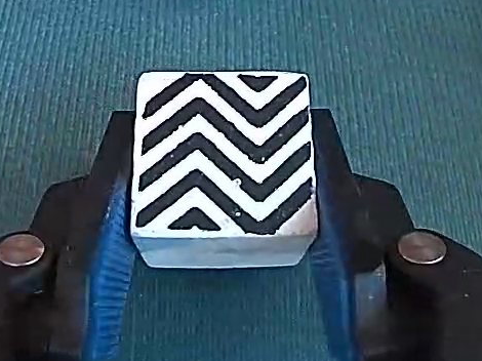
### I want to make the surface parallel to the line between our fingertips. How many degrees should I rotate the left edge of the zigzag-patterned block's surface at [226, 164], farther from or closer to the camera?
Turn it farther from the camera by 1 degree

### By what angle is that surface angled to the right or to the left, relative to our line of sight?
Right by 2 degrees

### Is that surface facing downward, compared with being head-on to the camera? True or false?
False

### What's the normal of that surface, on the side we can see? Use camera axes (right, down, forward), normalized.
(0.06, -0.33, -0.94)

